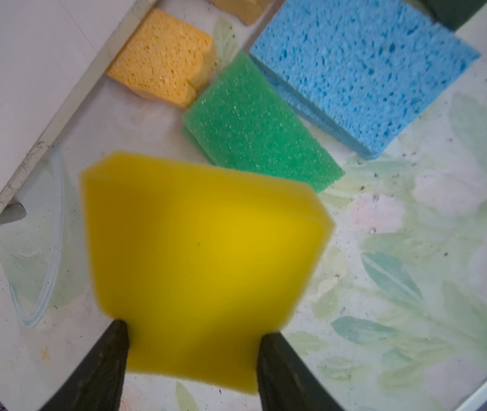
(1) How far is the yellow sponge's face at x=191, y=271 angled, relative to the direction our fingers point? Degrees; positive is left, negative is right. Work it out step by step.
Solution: Normal (right, down, forward): (0.09, 0.44, -0.90)
Fingers: (-0.20, -0.47, 0.86)
Result: 7
